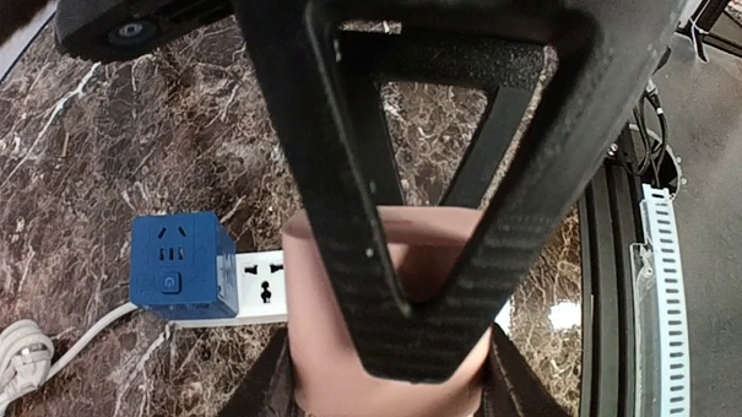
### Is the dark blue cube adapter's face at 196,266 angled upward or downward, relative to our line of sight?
Up

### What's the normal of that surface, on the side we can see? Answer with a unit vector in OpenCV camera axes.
(0.07, -0.40, -0.91)

